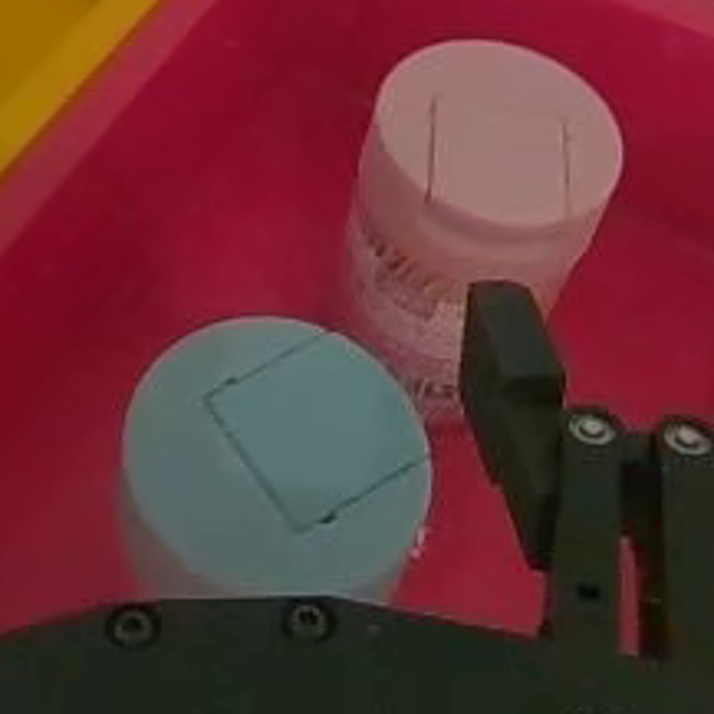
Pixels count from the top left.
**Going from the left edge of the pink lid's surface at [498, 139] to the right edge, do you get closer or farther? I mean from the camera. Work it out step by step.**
Normal (right, down, forward): x=0.16, y=-0.49, z=-0.86
Result: Farther

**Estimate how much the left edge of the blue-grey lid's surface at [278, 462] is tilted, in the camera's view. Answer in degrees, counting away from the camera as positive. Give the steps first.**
Normal (right, down, forward): x=0.17, y=-0.48, z=-0.86
Result: -8

